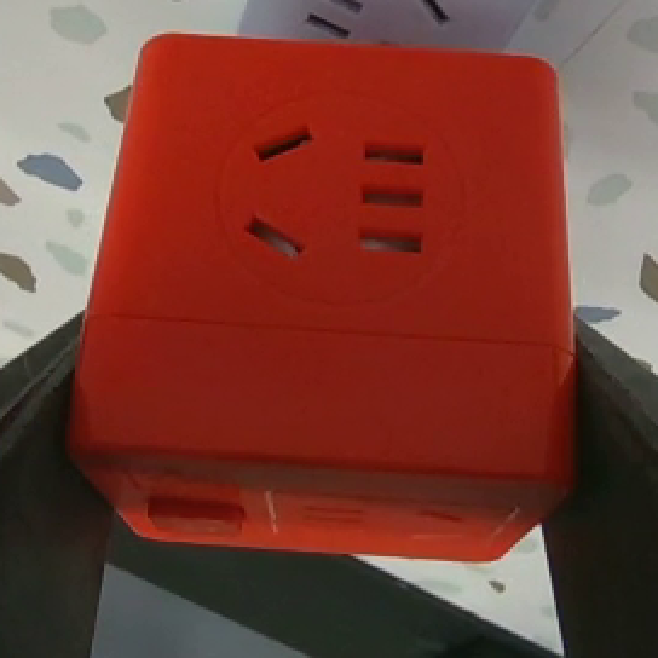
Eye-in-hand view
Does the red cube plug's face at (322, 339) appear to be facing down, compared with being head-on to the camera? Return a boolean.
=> false
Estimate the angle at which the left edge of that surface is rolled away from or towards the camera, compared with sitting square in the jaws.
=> 2 deg towards the camera
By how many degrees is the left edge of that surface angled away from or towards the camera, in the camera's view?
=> 1 deg towards the camera
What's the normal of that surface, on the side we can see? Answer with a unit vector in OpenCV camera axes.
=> [0.03, -0.30, -0.95]
